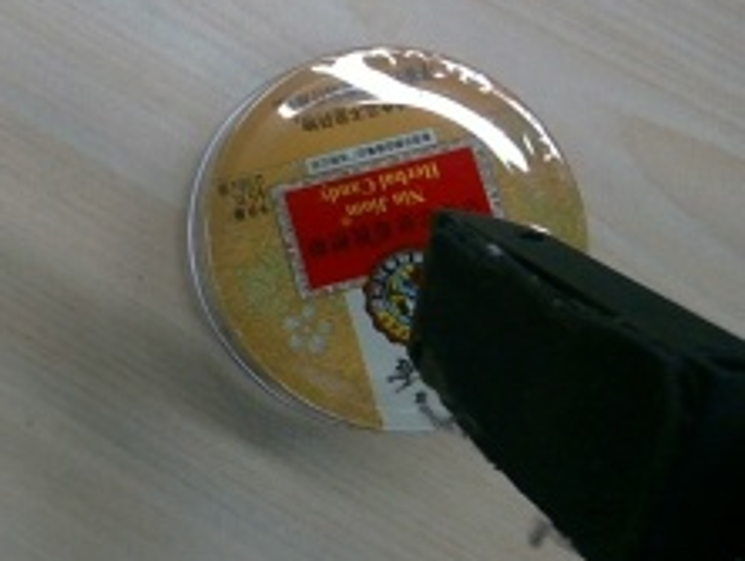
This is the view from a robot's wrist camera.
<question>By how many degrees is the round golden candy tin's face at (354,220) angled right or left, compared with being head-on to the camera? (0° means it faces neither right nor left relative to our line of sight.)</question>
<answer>24° right</answer>
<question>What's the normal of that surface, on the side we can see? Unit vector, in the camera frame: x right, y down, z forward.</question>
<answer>x=0.43, y=-0.02, z=-0.90</answer>
